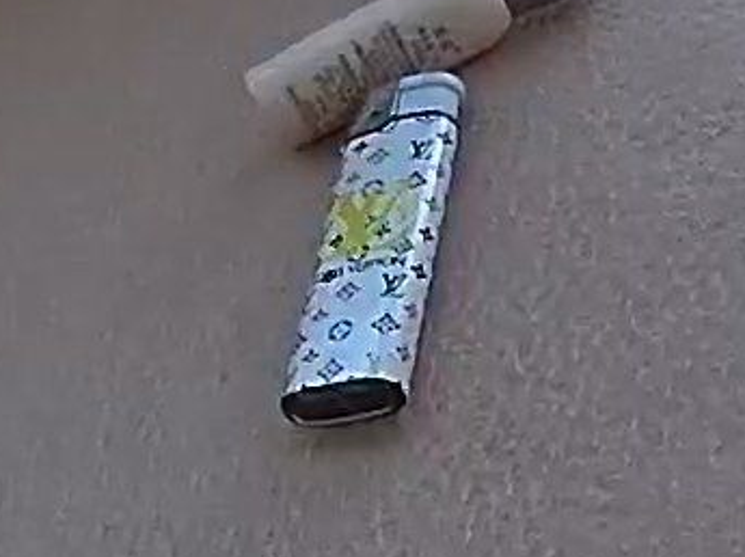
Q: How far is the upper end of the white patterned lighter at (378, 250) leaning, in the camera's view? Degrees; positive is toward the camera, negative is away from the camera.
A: -42
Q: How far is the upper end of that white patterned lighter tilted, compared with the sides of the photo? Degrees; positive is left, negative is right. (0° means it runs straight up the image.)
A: -13
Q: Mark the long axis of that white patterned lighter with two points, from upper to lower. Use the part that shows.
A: (424, 66) and (336, 436)
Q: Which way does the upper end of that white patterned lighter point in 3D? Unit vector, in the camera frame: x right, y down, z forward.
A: [0.17, -0.75, 0.64]
